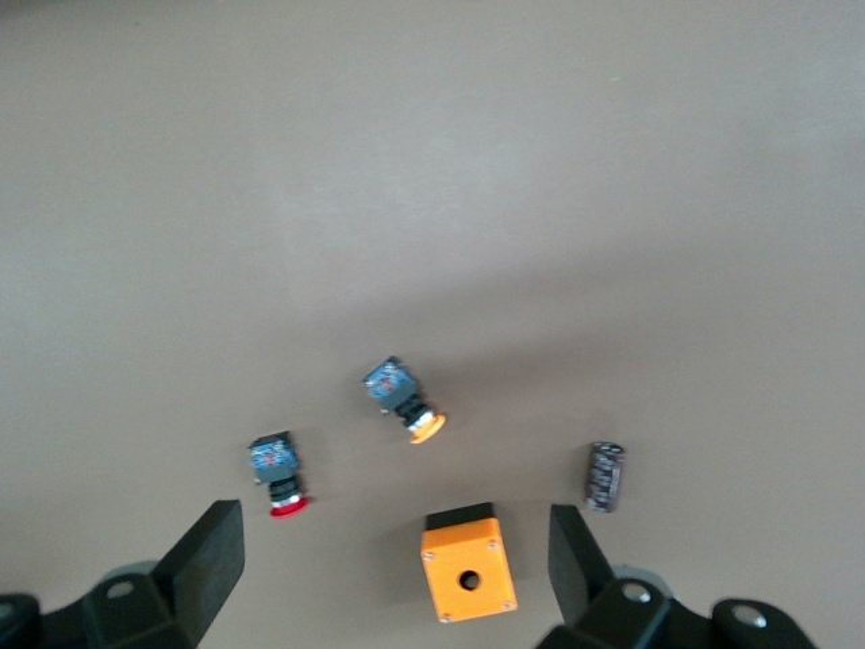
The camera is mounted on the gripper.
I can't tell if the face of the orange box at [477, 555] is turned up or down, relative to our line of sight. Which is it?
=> Down
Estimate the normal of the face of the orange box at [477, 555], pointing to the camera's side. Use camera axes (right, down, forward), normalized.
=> [-0.06, 0.15, -0.99]
